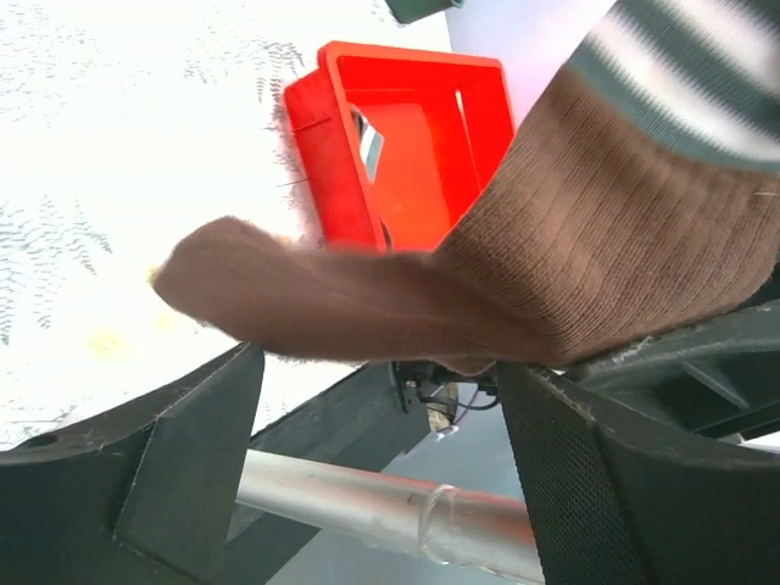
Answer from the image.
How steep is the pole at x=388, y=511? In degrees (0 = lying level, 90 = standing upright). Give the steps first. Ends: right x=545, y=550; left x=240, y=474
Axis, left to right (right, down, forward): [0.87, -0.02, -0.50]
Up: [0.81, -0.08, -0.58]
Result: 83°.
